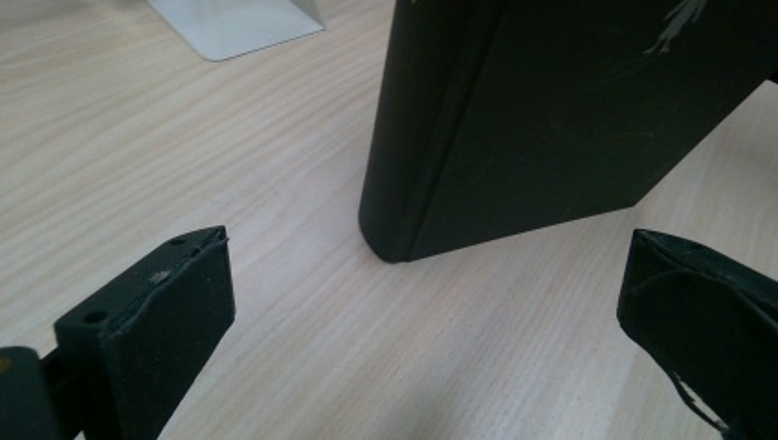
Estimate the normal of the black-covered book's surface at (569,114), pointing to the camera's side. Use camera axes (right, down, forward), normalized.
[0.35, 0.77, -0.54]
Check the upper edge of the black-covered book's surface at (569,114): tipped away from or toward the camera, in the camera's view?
Toward the camera.
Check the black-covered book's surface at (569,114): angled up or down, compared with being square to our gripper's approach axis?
Down.
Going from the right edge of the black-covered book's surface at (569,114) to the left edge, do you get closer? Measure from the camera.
Yep.
